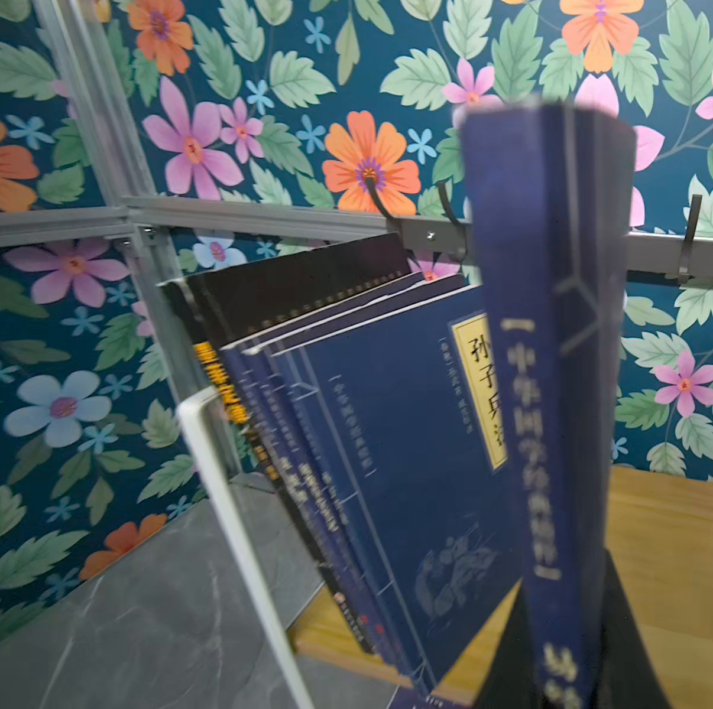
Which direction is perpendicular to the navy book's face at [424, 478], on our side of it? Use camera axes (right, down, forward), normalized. x=0.46, y=0.01, z=-0.89
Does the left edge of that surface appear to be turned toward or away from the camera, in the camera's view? Toward the camera
